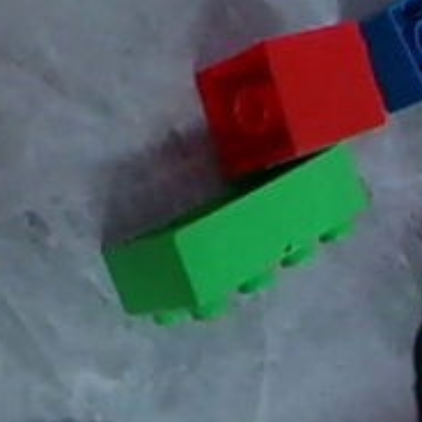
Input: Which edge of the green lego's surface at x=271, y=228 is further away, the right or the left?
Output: the right edge
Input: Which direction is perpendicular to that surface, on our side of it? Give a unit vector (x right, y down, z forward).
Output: [0.61, -0.13, -0.78]
